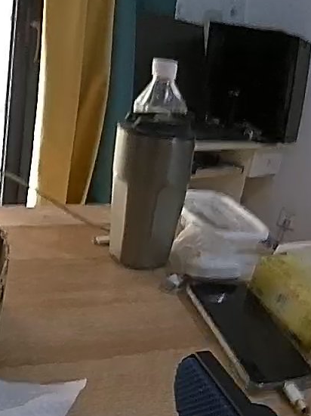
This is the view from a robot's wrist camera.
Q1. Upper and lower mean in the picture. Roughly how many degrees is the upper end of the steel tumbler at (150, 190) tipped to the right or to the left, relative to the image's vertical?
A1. To the right by 7°.

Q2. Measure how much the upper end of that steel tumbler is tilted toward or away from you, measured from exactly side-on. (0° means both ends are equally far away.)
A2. Toward me by 20°.

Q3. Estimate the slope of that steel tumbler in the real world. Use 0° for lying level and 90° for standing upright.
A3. 86°.

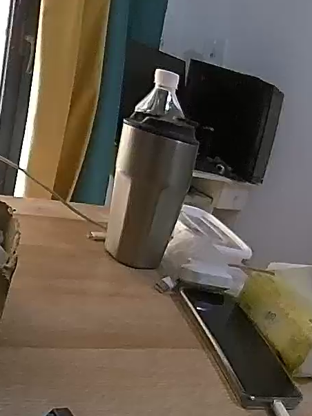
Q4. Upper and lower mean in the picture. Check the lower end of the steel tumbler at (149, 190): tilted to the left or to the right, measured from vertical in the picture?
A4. To the left.

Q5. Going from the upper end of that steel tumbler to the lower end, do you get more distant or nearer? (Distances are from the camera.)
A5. More distant.

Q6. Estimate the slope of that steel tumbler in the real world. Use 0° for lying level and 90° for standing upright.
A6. 86°.

